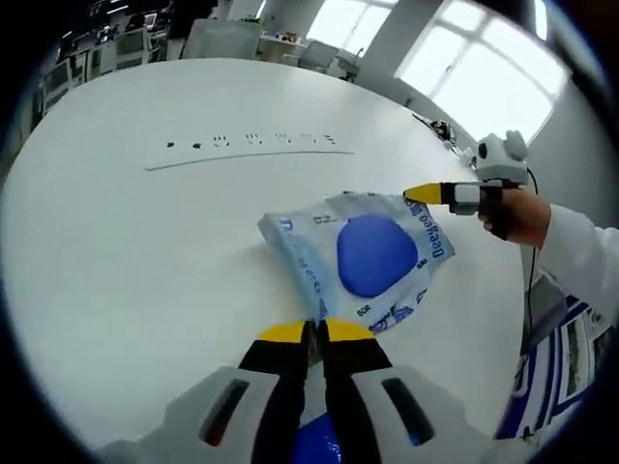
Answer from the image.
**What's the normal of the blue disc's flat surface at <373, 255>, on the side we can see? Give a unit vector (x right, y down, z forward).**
x=0.39, y=-0.50, z=-0.78

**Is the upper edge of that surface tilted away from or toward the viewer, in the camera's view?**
Away.

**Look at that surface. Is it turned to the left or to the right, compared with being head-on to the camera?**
Right.

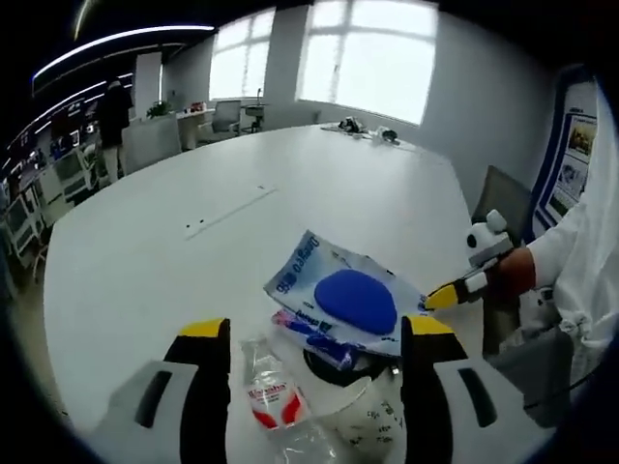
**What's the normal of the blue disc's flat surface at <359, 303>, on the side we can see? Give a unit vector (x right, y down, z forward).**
x=0.20, y=-0.67, z=-0.71

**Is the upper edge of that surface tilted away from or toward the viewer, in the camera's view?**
Away.

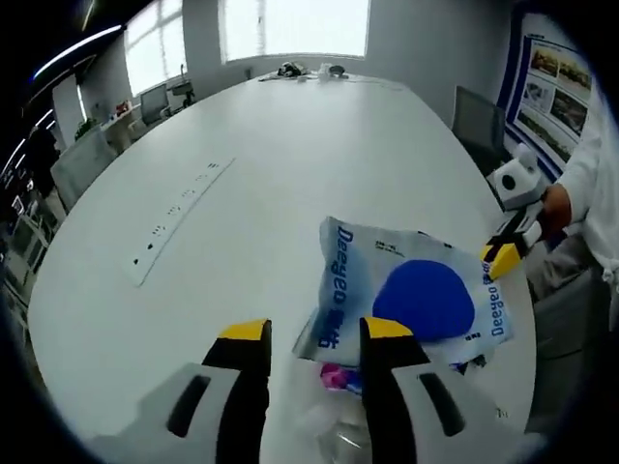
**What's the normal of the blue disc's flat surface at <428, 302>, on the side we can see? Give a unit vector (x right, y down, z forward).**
x=0.13, y=-0.55, z=-0.83

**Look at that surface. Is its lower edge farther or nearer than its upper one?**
Nearer.

